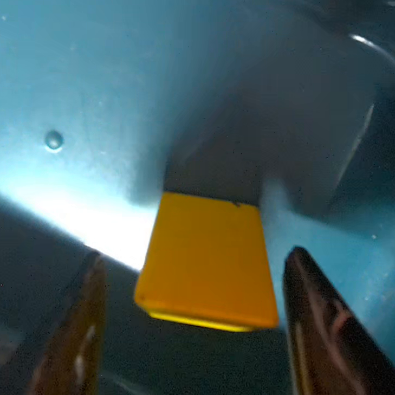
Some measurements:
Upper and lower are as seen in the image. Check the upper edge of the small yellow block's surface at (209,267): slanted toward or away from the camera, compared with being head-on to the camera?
away
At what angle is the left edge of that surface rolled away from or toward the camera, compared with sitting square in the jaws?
toward by 6°
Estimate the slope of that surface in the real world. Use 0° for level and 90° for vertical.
75°
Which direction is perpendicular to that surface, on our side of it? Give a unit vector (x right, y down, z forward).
(0.11, -0.72, -0.68)
